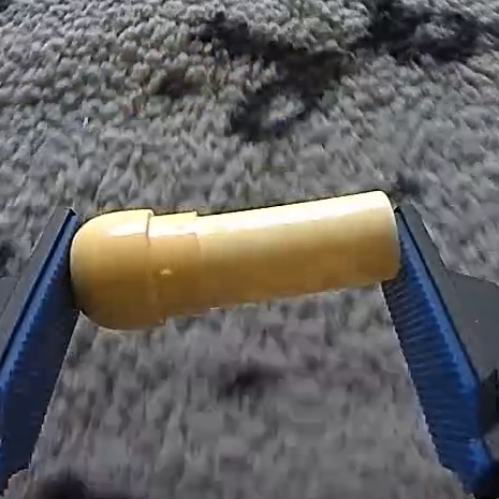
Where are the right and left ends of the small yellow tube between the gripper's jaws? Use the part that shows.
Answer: [398, 232] and [71, 281]
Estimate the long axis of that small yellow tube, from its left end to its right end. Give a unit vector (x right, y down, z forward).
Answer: (0.99, -0.15, 0.04)
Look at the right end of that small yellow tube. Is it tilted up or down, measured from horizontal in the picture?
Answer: Up
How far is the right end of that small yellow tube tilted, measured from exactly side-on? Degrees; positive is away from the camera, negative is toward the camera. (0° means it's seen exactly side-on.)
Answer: 1
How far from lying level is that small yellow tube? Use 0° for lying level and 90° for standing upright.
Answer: 2°
